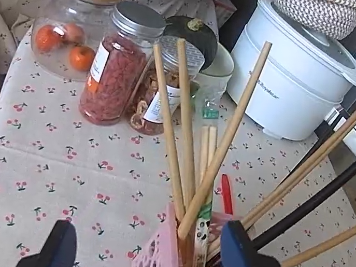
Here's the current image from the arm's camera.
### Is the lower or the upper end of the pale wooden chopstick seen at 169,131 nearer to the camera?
upper

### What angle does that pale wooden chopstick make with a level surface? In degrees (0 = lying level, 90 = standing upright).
52 degrees

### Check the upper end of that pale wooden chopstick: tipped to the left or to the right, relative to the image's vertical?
left

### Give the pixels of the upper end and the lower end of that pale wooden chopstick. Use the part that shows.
155,42 and 181,221

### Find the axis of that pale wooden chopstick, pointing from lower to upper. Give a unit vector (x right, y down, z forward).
x=-0.12, y=-0.93, z=-0.36

